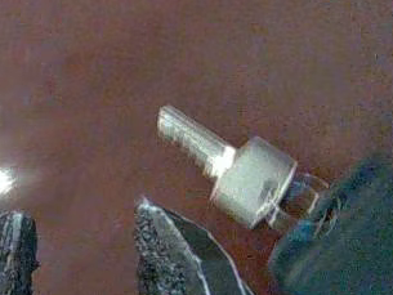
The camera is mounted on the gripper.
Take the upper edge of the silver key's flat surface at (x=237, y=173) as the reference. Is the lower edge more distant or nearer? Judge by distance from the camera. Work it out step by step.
Normal (right, down, forward): [0.15, -0.43, -0.89]
Result: nearer

